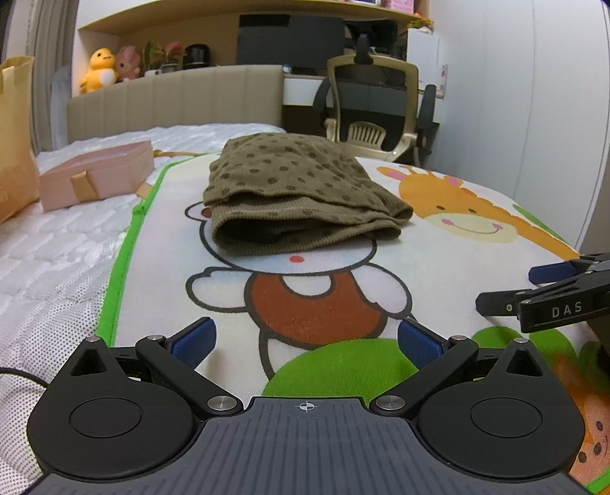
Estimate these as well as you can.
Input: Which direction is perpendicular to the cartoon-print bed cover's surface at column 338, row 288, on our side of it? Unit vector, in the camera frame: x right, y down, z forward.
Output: [0.07, -0.86, -0.51]
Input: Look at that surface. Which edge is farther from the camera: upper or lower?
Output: Upper.
